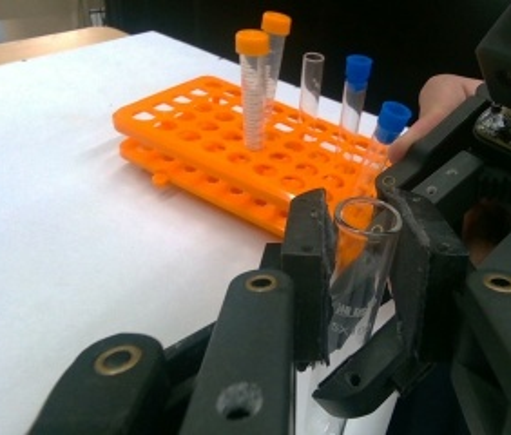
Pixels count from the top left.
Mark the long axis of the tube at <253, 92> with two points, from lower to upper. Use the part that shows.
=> <254, 149> and <251, 30>
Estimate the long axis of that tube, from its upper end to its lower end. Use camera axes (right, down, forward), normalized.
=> [0.02, 0.74, 0.67]
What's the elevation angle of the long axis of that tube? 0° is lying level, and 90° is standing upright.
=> 84 deg
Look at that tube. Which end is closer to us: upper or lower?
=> Upper
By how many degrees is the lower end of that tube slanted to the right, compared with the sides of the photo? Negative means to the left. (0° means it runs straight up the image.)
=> 1
